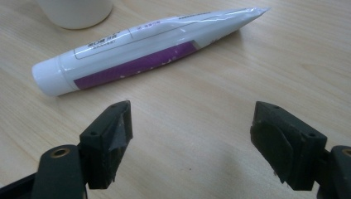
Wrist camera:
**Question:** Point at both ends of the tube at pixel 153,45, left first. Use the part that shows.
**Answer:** 37,84 and 266,8

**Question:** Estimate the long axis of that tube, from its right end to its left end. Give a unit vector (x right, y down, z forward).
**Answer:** x=-0.91, y=0.36, z=-0.18

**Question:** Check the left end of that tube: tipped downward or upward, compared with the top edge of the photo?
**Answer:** down

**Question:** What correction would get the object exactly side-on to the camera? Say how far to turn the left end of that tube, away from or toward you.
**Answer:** turn it 14° away from me

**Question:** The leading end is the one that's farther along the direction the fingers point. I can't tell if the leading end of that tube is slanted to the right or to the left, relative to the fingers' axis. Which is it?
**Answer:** right

